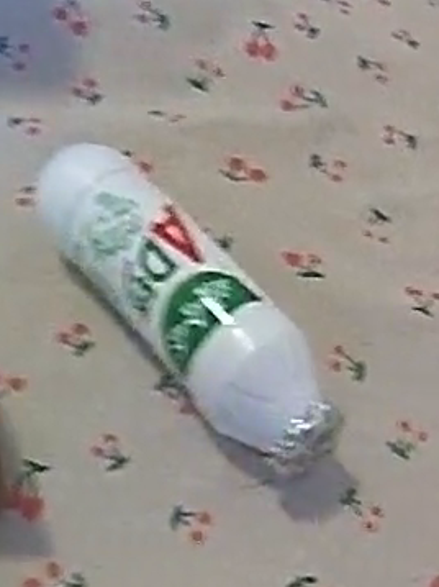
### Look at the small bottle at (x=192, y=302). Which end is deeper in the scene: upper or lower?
the upper end

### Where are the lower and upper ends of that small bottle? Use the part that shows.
(x=320, y=459) and (x=51, y=158)

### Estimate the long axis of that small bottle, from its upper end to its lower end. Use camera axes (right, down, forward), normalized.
(0.64, 0.65, -0.40)

